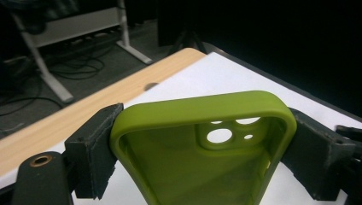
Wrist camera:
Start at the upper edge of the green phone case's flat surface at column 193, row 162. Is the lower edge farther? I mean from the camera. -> Yep.
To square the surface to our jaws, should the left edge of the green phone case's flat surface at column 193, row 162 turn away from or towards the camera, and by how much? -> Turn it away from the camera by 2°.
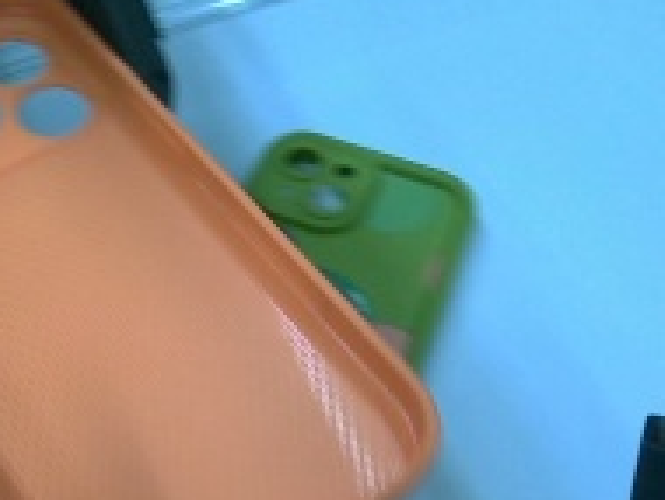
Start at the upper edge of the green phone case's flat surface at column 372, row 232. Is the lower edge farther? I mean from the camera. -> Nope.
